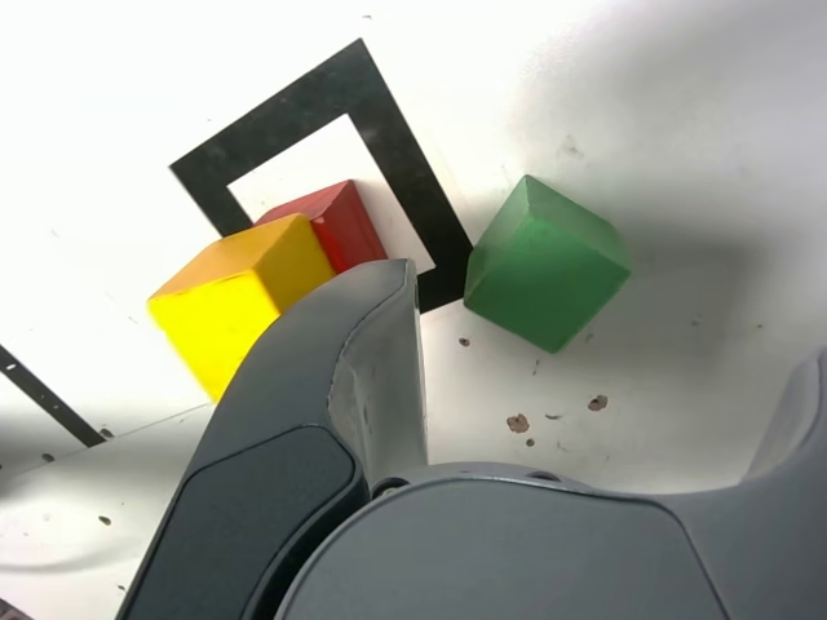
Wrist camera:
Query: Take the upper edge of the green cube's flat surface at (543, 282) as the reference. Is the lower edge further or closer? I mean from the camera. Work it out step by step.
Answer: Normal (right, down, forward): [-0.17, 0.51, -0.84]
Result: Further.
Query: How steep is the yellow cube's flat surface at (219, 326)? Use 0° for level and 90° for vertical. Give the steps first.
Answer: Normal (right, down, forward): [-0.15, 0.54, -0.83]
Up: [-0.15, 0.53, -0.83]
Result: 1°.
